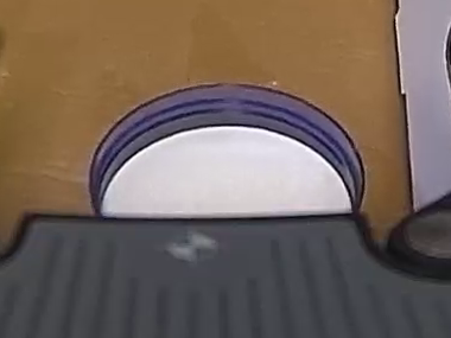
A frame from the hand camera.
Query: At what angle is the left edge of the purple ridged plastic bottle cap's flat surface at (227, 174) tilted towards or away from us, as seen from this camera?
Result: 5 degrees towards us.
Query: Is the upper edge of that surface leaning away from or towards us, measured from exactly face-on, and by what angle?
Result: 37 degrees away from us.
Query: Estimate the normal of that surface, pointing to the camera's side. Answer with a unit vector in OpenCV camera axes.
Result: (0.07, -0.61, -0.79)
